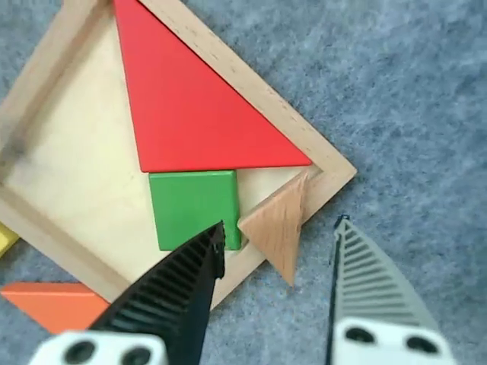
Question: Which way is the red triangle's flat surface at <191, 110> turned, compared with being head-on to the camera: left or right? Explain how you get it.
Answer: Normal (right, down, forward): x=-0.07, y=0.29, z=-0.95
Result: Left.

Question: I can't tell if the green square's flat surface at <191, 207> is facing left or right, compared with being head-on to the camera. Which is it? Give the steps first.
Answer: Normal (right, down, forward): x=-0.10, y=0.32, z=-0.94
Result: Left.

